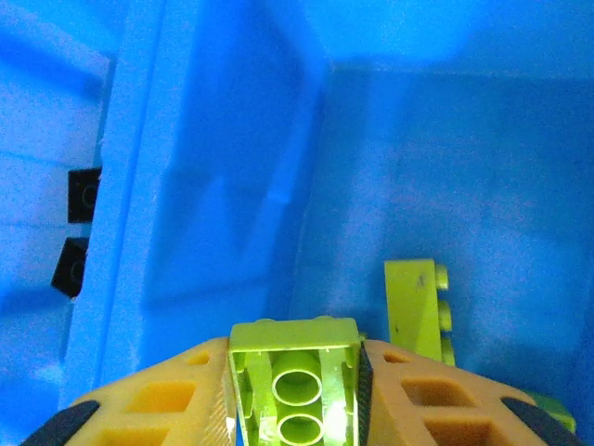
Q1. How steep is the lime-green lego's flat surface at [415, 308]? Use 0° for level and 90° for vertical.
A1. 2 deg.

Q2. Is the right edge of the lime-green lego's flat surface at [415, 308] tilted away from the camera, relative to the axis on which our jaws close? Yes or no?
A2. No.

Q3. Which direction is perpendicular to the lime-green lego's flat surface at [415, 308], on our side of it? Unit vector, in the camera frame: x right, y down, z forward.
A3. (-0.32, -0.10, -0.94)

